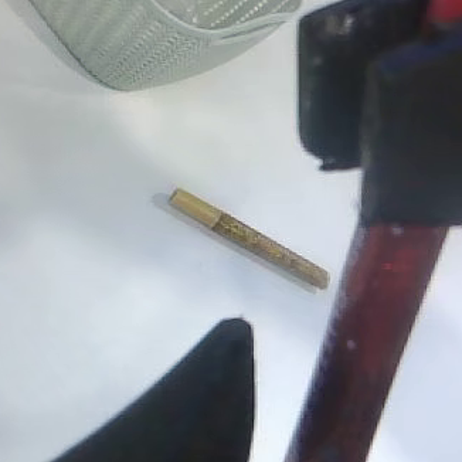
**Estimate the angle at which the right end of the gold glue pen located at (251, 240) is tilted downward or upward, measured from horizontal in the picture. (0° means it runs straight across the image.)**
down by 30 degrees

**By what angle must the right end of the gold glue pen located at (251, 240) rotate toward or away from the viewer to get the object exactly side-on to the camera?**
turn it toward the viewer by 22 degrees

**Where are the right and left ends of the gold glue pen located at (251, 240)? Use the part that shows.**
(328, 284) and (171, 194)

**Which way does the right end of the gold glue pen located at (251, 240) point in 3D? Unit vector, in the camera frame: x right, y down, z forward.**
[0.81, 0.48, 0.34]

